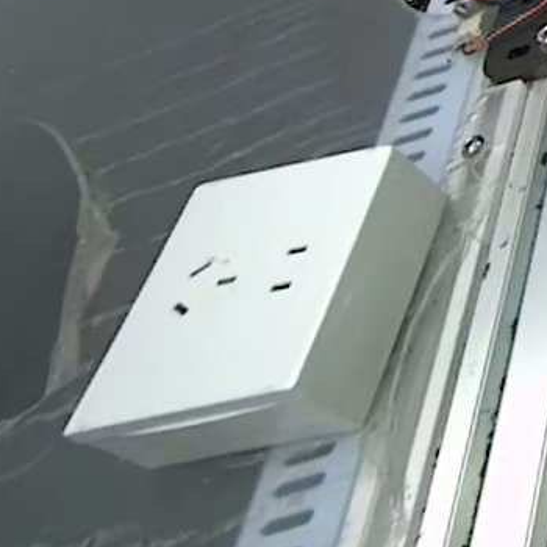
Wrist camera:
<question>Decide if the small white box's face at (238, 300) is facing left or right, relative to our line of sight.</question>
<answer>left</answer>
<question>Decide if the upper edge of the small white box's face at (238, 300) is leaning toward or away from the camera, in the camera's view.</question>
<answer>away</answer>
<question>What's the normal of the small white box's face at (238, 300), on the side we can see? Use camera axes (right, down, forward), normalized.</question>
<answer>x=-0.62, y=-0.46, z=-0.63</answer>
